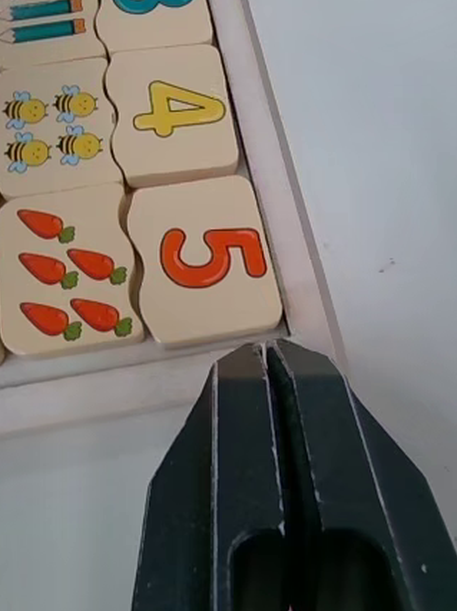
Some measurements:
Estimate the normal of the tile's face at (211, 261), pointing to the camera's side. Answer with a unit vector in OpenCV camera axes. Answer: (0.08, -0.35, -0.93)
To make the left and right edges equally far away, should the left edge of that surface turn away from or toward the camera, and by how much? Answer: Turn it away from the camera by 3°
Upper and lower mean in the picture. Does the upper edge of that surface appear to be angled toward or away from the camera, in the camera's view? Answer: Away from the camera
